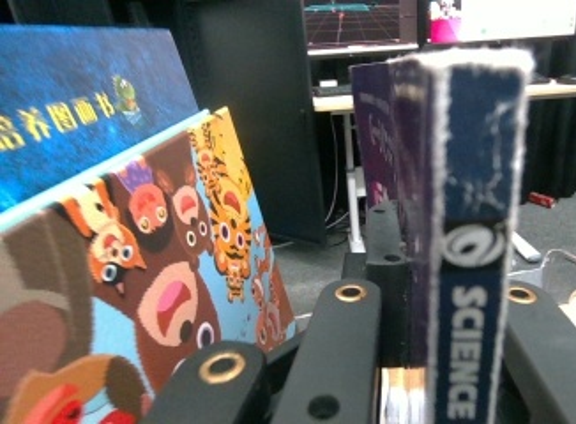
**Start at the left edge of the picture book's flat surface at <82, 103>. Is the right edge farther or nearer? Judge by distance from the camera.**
farther

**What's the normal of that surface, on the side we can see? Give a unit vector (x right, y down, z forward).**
x=0.94, y=-0.22, z=-0.26

